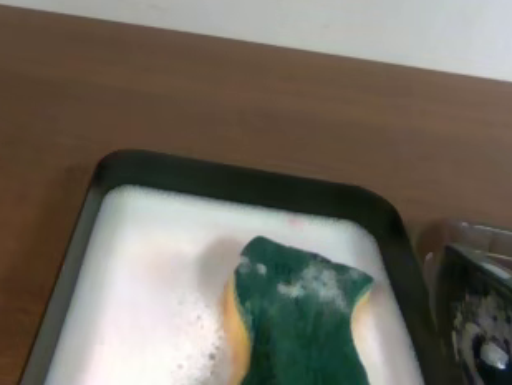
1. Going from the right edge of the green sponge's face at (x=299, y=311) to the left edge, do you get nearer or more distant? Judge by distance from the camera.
Nearer.
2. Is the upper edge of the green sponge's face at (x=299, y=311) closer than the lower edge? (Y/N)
N
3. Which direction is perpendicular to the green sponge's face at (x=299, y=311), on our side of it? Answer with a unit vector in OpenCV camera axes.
(0.22, -0.72, -0.66)
